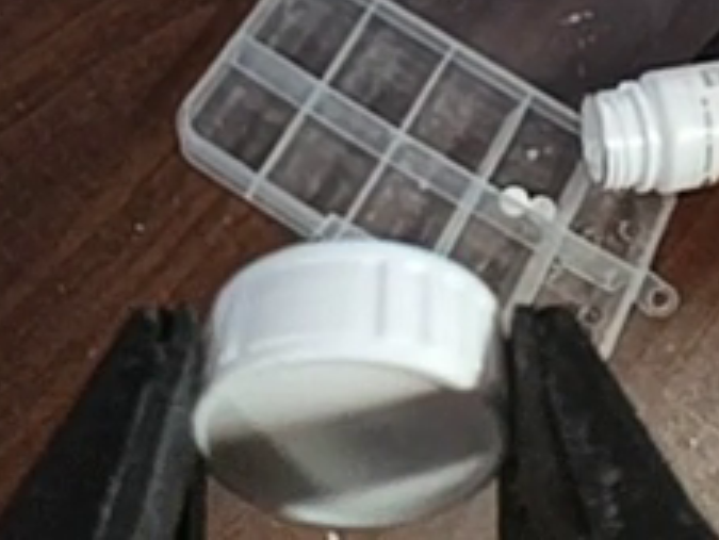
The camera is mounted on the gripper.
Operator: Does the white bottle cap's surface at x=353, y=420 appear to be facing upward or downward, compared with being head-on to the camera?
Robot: down
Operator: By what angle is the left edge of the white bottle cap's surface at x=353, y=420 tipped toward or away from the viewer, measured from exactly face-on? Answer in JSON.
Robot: {"direction": "away", "degrees": 4}
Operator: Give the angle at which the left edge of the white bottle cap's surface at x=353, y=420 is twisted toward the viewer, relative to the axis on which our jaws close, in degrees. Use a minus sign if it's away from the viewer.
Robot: -2
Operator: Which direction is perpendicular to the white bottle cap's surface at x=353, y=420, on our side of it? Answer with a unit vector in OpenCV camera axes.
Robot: [-0.03, 0.70, -0.71]
